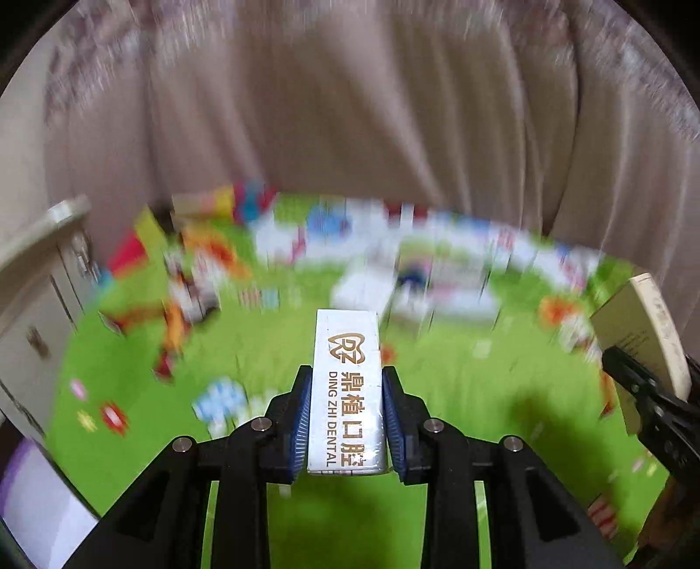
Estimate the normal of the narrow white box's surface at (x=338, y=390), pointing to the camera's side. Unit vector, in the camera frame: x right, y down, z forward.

x=0.00, y=-0.68, z=-0.74

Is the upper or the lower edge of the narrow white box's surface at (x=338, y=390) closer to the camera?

lower

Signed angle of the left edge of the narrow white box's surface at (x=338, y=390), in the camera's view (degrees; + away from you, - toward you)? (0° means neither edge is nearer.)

2

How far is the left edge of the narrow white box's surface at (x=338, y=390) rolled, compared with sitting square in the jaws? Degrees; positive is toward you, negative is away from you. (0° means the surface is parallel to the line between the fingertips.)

-2

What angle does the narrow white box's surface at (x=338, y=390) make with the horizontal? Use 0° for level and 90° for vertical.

17°

